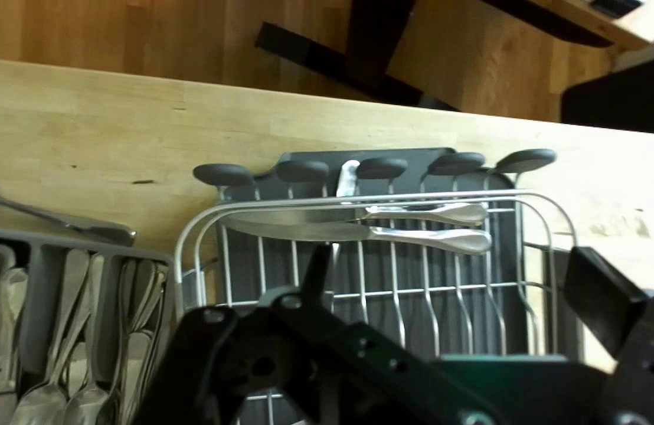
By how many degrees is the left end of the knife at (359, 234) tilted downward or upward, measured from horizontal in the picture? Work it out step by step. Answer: Ends: left (226, 228); right (491, 240)
Result: 3 degrees upward
